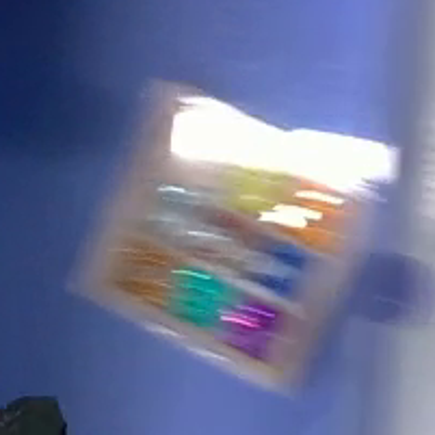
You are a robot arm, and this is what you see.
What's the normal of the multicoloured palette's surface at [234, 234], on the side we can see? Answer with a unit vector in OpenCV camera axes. x=-0.31, y=0.07, z=-0.95
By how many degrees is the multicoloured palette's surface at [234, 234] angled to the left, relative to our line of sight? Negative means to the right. 17
